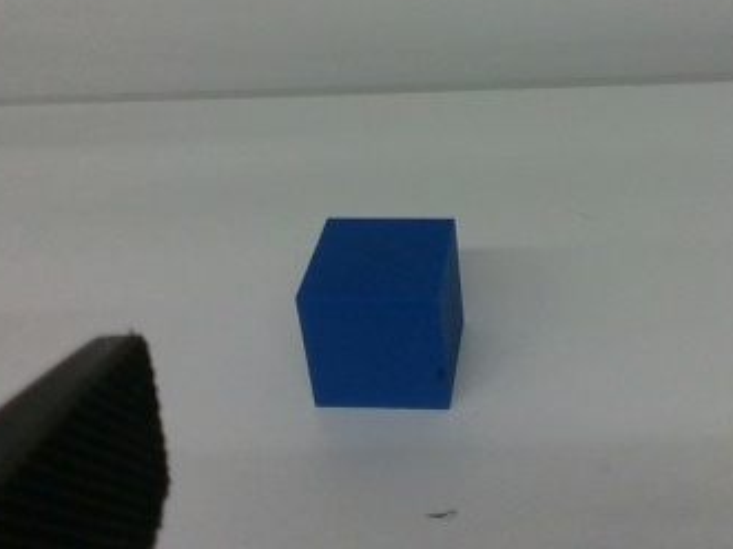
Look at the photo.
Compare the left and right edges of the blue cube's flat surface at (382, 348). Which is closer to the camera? the right edge
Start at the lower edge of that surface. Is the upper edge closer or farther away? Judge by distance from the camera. closer
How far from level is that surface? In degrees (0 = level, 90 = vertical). 88 degrees
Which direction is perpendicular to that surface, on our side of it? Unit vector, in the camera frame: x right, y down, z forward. [-0.18, 0.62, -0.77]
